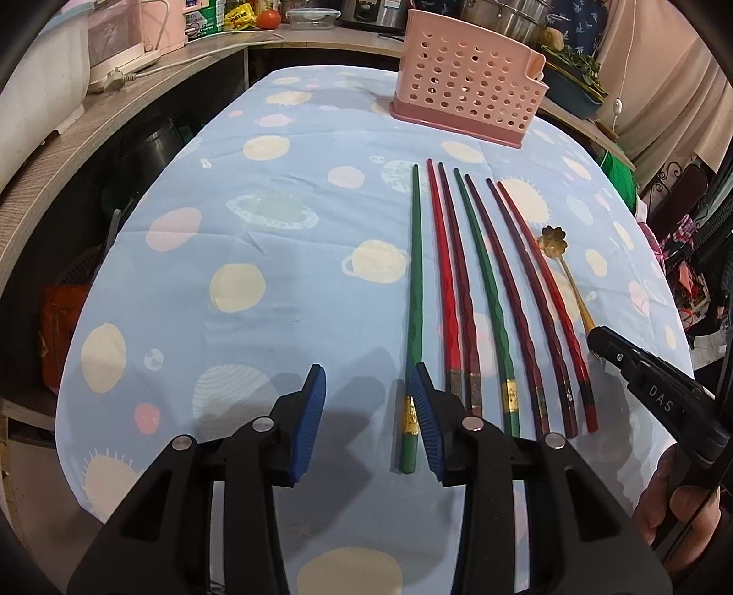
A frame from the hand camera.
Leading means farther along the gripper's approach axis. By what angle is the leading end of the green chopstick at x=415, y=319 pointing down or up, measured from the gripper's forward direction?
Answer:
44 degrees up.
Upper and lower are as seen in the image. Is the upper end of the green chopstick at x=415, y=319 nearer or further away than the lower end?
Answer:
Further away.
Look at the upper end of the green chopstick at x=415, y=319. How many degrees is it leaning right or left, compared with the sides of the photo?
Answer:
2 degrees right.
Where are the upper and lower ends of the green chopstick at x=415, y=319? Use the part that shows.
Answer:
x=415, y=164 and x=405, y=473
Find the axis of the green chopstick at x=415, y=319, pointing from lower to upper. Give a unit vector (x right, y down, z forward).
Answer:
x=0.11, y=-0.86, z=0.50
